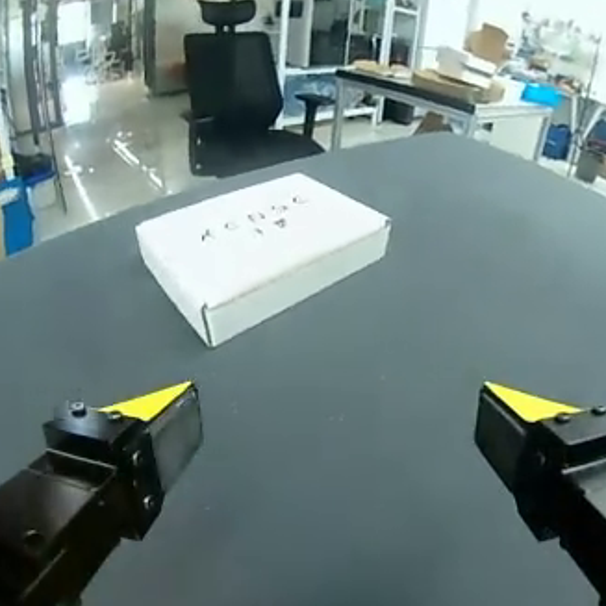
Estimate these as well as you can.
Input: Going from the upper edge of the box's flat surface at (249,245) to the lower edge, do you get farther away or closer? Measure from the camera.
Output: closer
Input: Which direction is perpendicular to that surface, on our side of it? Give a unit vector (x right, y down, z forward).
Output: [0.02, -0.75, -0.66]
